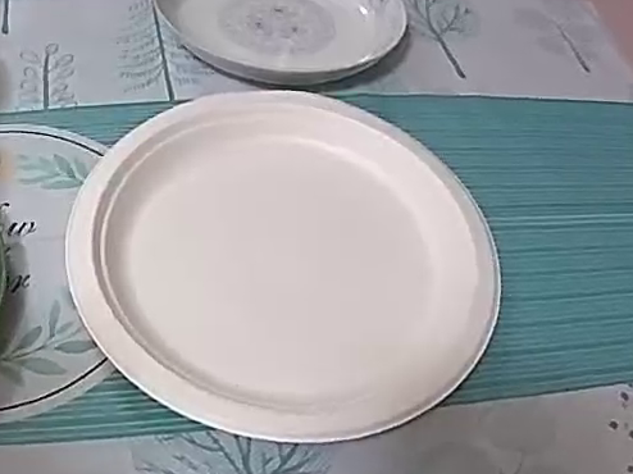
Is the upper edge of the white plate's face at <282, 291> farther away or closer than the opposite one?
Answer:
farther away
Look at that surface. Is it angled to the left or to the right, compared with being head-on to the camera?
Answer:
right
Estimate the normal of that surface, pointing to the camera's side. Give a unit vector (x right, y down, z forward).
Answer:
x=0.15, y=-0.63, z=-0.76
